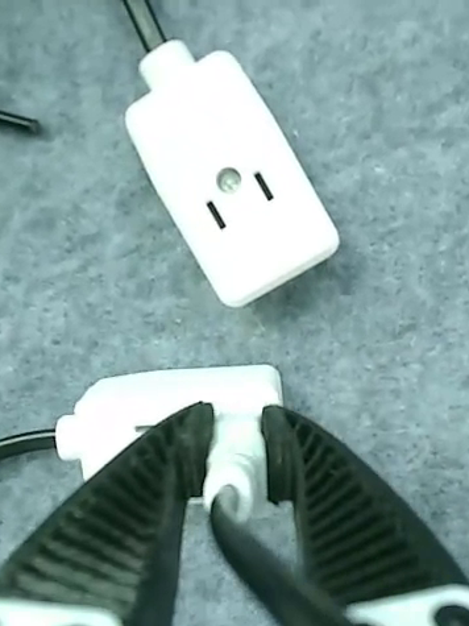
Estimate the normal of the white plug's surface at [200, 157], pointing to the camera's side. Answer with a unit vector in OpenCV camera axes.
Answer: x=-0.14, y=0.36, z=-0.92
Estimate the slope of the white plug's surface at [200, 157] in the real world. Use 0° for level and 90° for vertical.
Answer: 4 deg
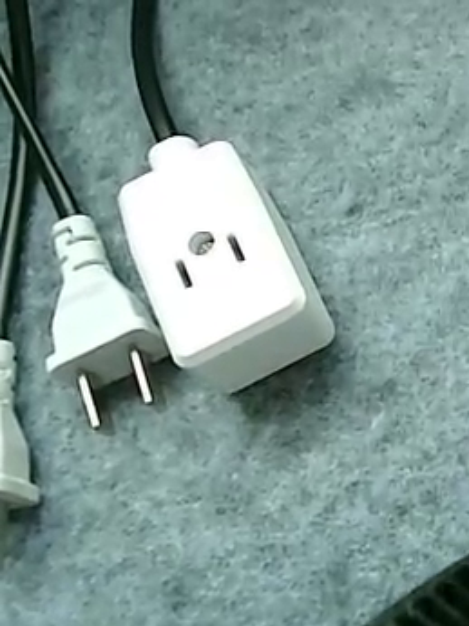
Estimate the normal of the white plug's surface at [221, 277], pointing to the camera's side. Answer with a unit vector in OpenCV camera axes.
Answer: x=-0.44, y=-0.41, z=-0.80
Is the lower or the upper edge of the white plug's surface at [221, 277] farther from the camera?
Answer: the upper edge
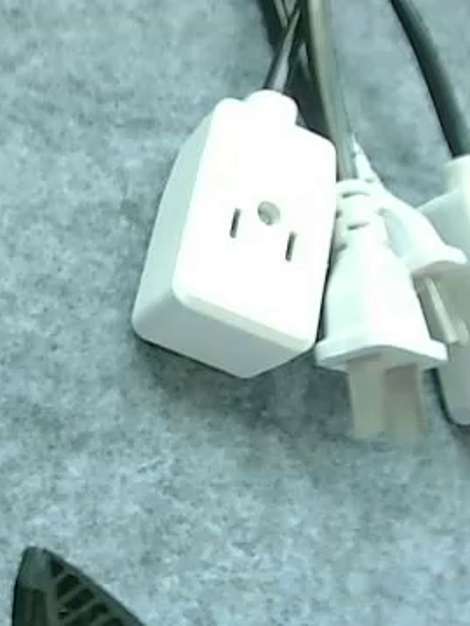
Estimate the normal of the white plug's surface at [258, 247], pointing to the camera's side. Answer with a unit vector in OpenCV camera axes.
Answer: x=0.53, y=-0.33, z=-0.78
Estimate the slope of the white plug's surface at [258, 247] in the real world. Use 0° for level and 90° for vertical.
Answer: 3 deg
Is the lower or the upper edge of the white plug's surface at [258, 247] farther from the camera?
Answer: the upper edge
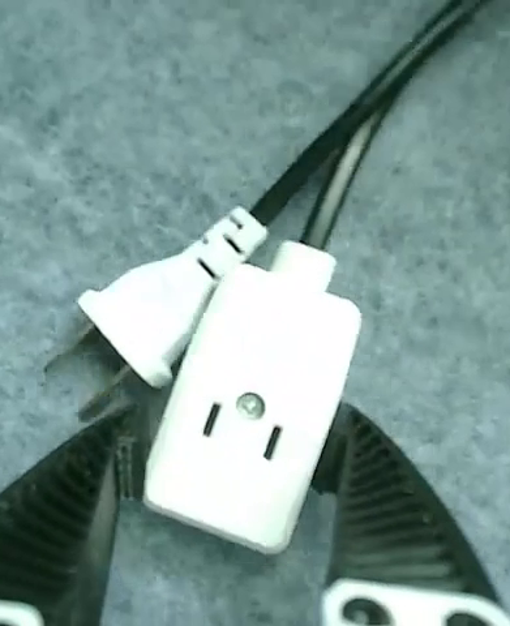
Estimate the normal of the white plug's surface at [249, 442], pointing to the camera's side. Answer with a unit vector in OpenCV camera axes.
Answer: x=-0.02, y=-0.06, z=-1.00
